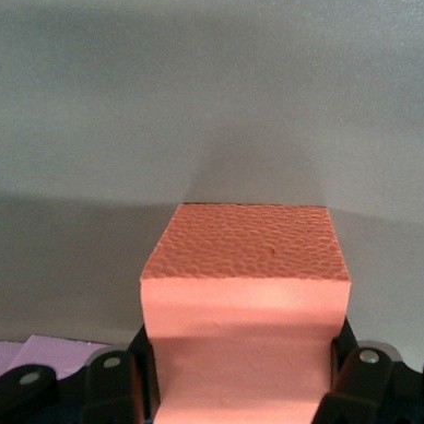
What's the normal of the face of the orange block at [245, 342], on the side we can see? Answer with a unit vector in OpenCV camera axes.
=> x=-0.10, y=0.36, z=-0.93
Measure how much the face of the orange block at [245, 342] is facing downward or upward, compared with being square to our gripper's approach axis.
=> Down by 8°.
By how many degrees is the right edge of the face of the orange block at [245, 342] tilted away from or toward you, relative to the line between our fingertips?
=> Away by 2°.
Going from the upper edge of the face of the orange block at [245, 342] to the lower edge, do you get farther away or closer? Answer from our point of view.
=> Farther away.
